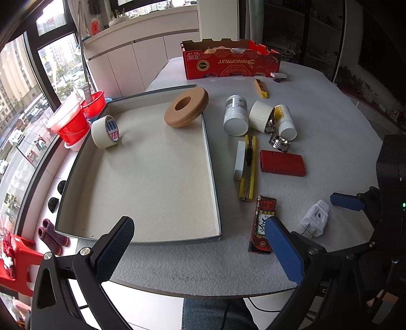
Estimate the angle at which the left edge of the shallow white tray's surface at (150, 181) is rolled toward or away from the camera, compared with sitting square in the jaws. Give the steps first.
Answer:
Normal (right, down, forward): [-0.03, -0.59, -0.81]
Line between the fingertips: [1.00, 0.01, 0.04]
Result: away from the camera by 4°
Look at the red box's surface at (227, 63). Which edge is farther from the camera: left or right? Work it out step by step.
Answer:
Normal (right, down, forward): [0.15, 0.81, -0.57]
Result: the right edge
